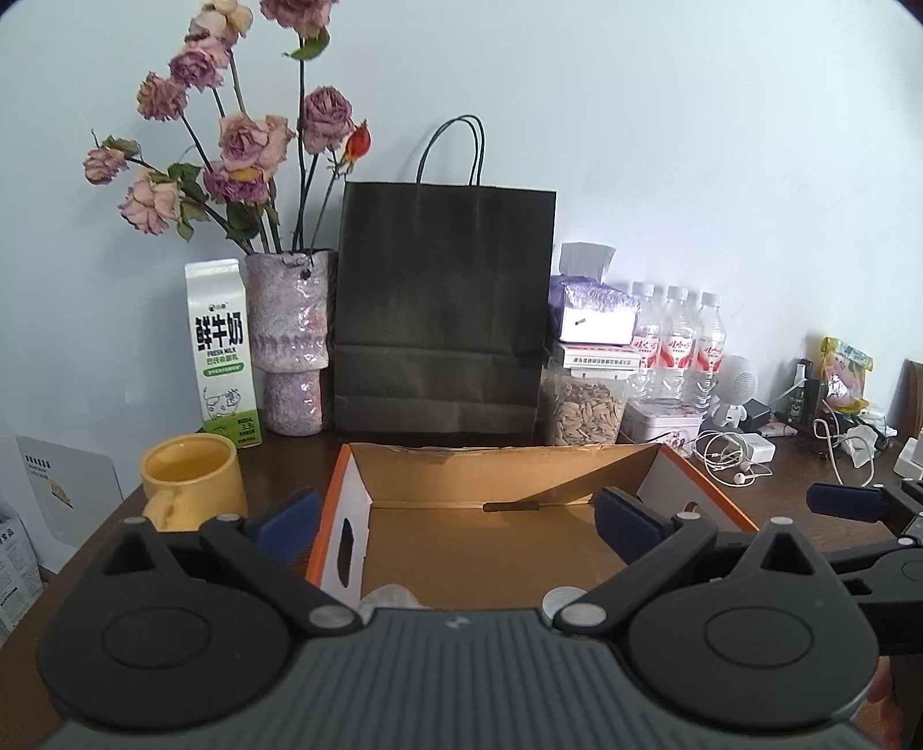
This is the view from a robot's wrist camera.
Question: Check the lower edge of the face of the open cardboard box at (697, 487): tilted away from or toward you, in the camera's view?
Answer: Toward.

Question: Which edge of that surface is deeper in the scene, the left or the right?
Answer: Left.

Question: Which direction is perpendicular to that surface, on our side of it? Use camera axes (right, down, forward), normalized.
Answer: [-0.96, -0.22, -0.19]

